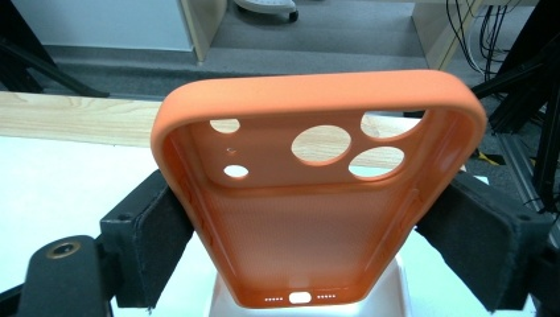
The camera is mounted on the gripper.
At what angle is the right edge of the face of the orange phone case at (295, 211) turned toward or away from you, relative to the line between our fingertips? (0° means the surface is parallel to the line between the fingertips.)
1 degree away

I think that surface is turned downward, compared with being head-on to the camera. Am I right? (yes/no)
Yes

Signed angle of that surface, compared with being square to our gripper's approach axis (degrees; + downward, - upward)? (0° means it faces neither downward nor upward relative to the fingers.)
27

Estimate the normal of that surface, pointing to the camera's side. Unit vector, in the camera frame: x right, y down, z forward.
x=0.02, y=0.71, z=-0.71

